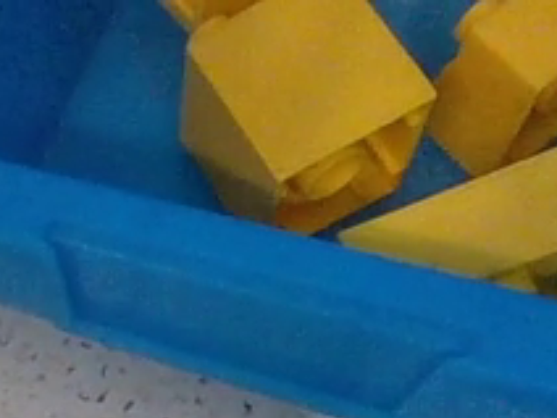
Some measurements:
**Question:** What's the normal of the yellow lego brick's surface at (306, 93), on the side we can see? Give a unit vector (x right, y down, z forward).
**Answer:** x=0.07, y=-0.50, z=-0.87

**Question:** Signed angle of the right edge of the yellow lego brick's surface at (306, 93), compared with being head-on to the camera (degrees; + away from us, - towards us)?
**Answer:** 5

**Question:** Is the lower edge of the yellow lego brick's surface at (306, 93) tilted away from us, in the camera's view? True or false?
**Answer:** false

